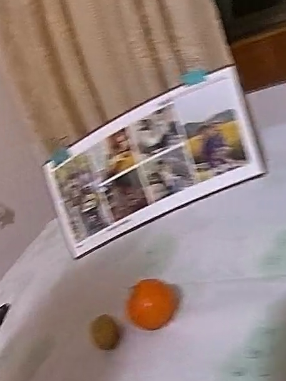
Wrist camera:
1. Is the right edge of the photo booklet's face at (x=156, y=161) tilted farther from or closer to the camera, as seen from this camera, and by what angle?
Closer by 22°.
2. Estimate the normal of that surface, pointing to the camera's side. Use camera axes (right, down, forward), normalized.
[-0.40, 0.11, -0.91]
